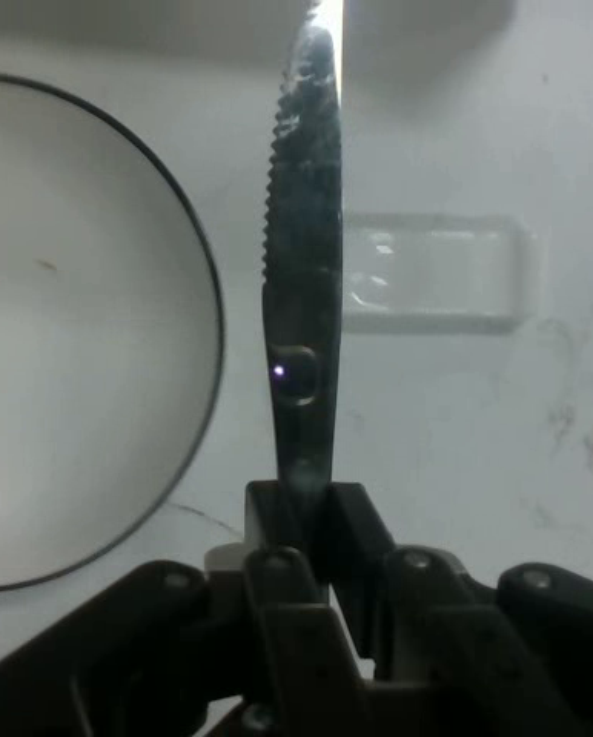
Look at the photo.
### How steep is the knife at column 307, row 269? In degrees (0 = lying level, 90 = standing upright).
9°

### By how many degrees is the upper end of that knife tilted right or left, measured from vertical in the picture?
1° right

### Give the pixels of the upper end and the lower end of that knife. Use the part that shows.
column 312, row 2 and column 303, row 518

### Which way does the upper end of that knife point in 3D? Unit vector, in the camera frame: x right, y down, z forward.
x=0.01, y=-0.99, z=-0.13

